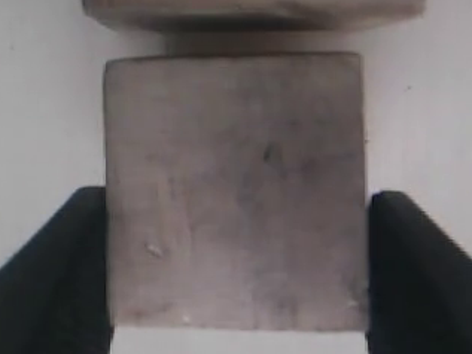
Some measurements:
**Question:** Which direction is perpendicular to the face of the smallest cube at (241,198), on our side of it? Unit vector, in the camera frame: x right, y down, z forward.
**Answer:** (-0.05, 0.11, -0.99)

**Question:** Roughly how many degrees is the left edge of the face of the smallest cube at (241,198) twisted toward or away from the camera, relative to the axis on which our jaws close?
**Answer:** away by 4°

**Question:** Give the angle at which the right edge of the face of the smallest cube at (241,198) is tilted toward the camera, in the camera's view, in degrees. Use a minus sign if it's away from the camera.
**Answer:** 2

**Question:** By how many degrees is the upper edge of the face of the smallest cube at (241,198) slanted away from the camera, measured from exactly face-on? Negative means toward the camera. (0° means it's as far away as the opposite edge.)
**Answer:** -8

